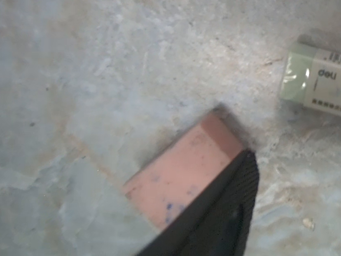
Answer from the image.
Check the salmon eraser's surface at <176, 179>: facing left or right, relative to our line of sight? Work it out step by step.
Normal (right, down, forward): [-0.54, 0.49, -0.69]
Result: Left

